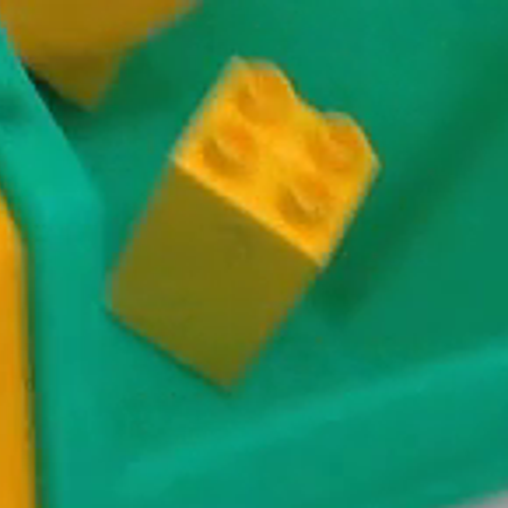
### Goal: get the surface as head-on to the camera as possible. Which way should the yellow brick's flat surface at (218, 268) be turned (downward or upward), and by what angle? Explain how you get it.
Normal (right, down, forward): (-0.31, 0.58, -0.76)
Result: Turn it 38 deg up

